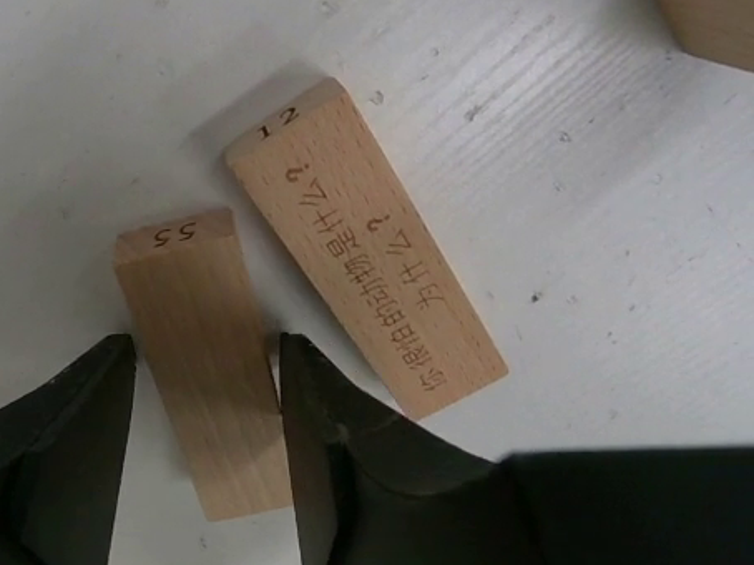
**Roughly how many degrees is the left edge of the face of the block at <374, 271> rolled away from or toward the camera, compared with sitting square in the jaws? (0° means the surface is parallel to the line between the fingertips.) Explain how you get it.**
Normal (right, down, forward): [0.26, 0.47, -0.84]
Line between the fingertips: [0.98, -0.01, 0.22]
Result: toward the camera by 4 degrees

